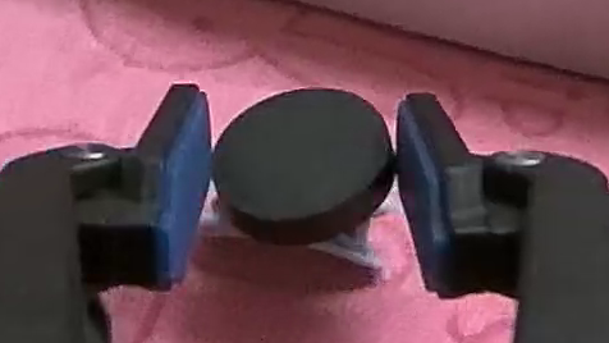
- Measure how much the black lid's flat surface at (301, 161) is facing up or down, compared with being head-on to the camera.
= 35 degrees up
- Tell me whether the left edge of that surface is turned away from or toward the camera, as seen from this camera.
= Away
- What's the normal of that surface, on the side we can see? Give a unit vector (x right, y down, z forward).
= x=-0.24, y=-0.55, z=-0.80
